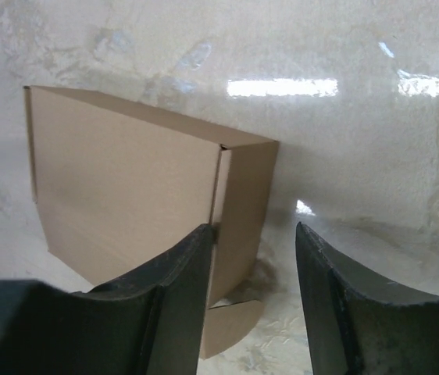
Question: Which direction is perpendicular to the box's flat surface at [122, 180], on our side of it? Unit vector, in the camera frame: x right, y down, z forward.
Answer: x=-0.61, y=0.20, z=-0.76

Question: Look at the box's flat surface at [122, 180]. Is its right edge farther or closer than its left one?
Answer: Closer

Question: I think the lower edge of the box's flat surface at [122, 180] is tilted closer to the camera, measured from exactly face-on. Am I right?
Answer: No

